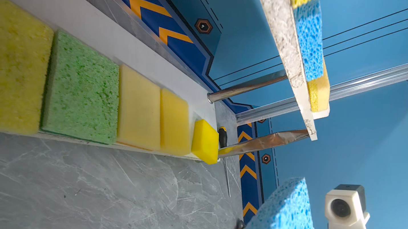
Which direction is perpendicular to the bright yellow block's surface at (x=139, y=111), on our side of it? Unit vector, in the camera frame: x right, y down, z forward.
x=0.81, y=-0.26, z=-0.52
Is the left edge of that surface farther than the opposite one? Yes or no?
No
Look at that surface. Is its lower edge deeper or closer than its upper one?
Closer
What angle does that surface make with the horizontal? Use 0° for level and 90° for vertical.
1°
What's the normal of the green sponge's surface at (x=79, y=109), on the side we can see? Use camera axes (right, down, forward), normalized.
x=0.83, y=-0.25, z=-0.49
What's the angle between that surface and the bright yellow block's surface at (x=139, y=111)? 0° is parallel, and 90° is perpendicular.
2°
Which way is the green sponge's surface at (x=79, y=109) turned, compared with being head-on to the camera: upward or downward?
Upward
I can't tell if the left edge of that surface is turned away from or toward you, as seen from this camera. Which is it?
Toward me
